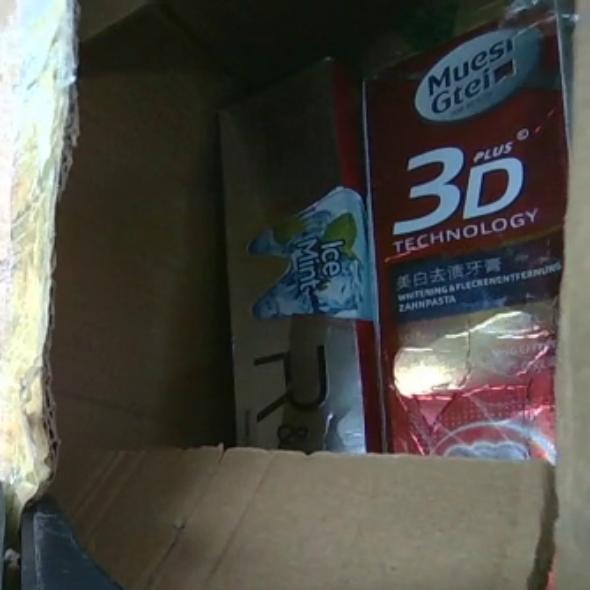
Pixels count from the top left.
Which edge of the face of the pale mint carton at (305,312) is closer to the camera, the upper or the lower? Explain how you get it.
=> Normal (right, down, forward): [-0.38, -0.26, -0.88]
Result: The lower edge
